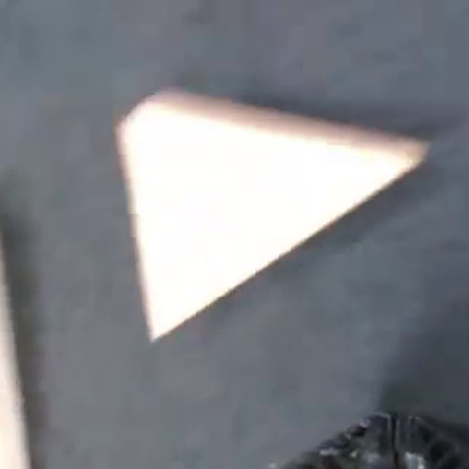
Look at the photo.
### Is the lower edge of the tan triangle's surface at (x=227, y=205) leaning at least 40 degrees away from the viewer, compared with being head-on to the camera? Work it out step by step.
Normal (right, down, forward): x=-0.42, y=0.49, z=-0.77
Result: no

